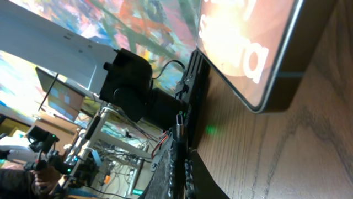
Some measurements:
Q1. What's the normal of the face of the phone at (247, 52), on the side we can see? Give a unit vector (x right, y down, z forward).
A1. [-0.99, -0.02, -0.14]

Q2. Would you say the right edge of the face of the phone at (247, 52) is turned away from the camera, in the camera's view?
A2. no

